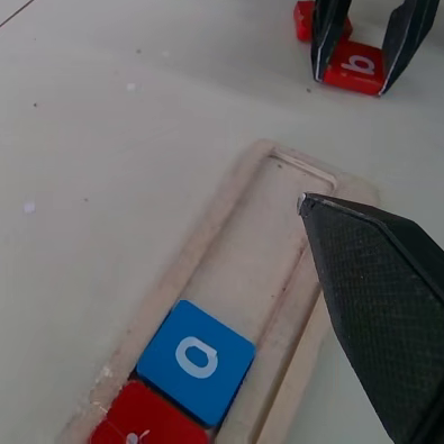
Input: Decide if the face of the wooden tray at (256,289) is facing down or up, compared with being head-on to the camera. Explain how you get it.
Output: Normal (right, down, forward): (0.19, -0.54, -0.82)
Result: up
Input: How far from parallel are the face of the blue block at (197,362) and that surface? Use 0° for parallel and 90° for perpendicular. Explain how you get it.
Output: Normal (right, down, forward): (0.19, -0.53, -0.83)
Other normal: (0.19, -0.54, -0.82)
Result: 1°
